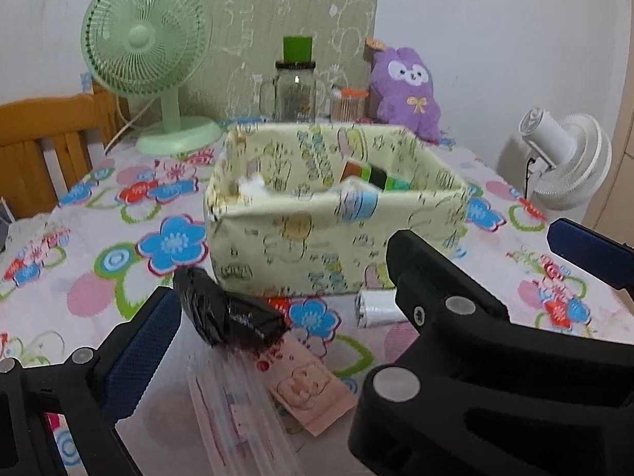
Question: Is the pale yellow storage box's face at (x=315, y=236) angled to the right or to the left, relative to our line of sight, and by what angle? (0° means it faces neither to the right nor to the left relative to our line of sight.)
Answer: 11° to the right

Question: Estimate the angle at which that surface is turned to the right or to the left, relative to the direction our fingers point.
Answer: 7° to the right

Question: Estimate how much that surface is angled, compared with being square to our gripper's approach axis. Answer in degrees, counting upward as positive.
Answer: -18

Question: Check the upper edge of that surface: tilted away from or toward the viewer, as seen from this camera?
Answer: toward the viewer

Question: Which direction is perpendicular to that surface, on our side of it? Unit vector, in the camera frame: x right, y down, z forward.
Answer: (0.15, 0.63, -0.76)

